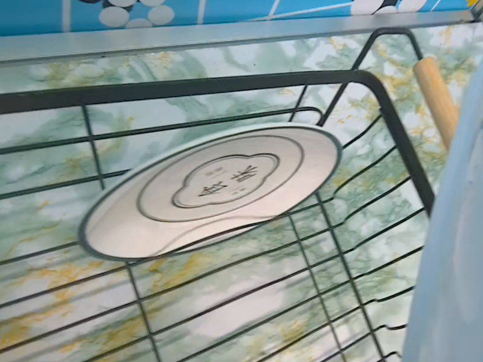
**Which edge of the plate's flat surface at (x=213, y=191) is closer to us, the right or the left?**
left

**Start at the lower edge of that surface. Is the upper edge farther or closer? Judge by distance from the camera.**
closer

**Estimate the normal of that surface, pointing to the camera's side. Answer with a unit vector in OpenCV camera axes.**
x=0.34, y=0.83, z=-0.43

